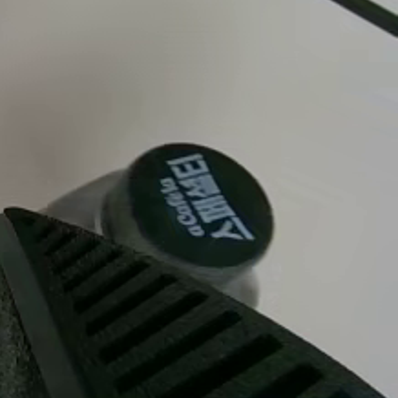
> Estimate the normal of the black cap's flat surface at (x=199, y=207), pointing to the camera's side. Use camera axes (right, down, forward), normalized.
(0.37, -0.43, -0.82)
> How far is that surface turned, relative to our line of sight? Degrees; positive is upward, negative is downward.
27
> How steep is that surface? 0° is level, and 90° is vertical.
3°.
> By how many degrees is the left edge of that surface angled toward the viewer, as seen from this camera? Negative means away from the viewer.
24
